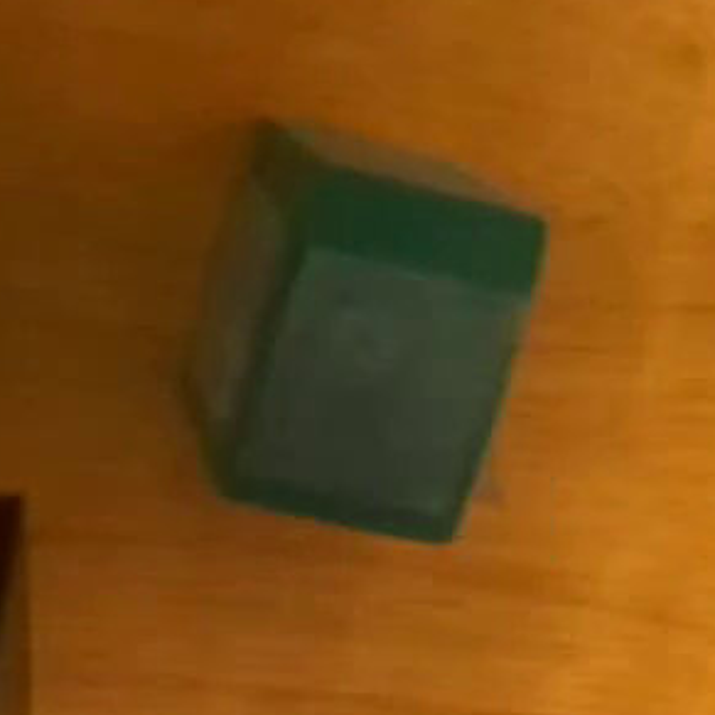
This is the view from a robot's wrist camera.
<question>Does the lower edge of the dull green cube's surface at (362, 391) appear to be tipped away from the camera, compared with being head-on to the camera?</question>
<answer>yes</answer>
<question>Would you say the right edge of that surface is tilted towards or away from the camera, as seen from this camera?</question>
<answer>away</answer>
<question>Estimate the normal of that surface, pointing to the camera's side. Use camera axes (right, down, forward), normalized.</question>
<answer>x=0.15, y=0.26, z=-0.95</answer>
